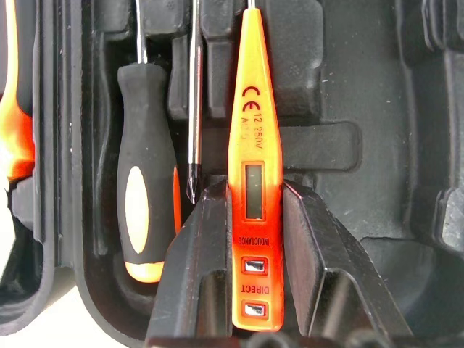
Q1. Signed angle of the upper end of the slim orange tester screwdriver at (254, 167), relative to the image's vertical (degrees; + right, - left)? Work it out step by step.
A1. Ends: upper (251, 0); lower (257, 330)
Result: -1

